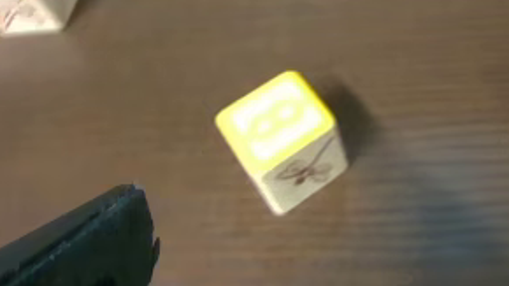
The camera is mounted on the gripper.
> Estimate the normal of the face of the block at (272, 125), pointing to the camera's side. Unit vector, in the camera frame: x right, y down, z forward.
[-0.26, -0.46, -0.85]
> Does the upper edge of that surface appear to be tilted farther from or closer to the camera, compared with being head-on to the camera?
farther
